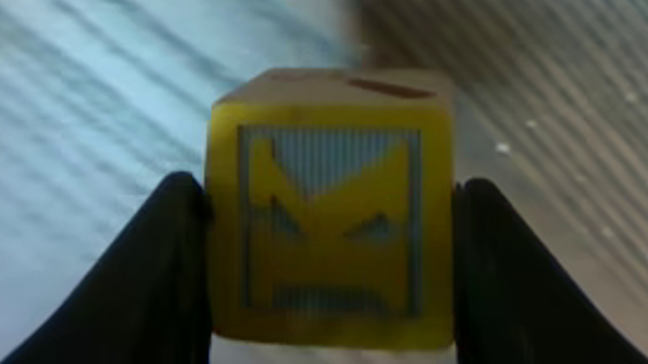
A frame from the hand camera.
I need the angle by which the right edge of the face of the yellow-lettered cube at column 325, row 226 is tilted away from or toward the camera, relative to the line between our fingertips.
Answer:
toward by 5 degrees
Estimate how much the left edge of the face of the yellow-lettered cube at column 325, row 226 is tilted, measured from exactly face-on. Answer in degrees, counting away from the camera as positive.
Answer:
8
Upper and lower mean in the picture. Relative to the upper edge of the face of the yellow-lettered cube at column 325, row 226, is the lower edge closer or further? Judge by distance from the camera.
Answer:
further
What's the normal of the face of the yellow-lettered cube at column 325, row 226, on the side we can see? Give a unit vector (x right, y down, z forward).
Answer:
(-0.14, 0.20, -0.97)
